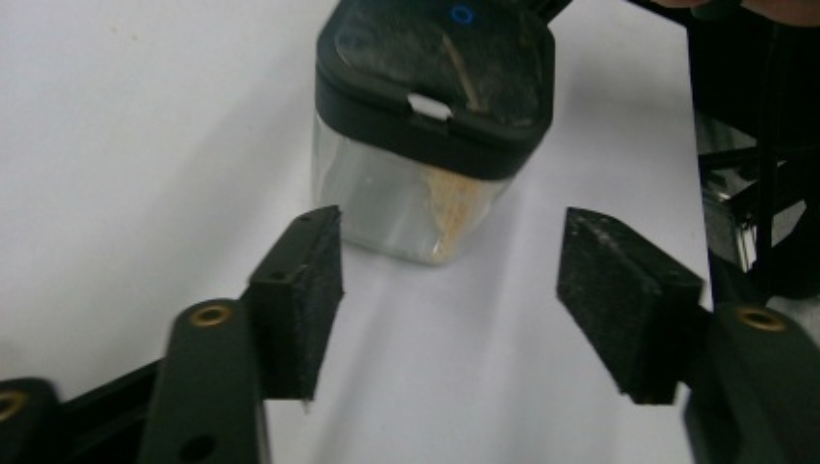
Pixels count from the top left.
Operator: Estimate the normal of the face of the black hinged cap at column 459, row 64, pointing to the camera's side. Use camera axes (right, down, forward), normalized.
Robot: [0.22, -0.45, -0.87]
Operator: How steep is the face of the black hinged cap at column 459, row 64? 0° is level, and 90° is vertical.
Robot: 2 deg
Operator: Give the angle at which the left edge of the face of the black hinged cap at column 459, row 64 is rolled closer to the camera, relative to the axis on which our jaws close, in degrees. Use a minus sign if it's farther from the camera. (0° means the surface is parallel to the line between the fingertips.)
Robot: 12
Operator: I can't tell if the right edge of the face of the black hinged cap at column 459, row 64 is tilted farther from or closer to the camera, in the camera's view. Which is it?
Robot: Farther from the camera
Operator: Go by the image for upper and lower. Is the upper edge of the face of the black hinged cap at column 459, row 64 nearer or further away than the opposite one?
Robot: Further away
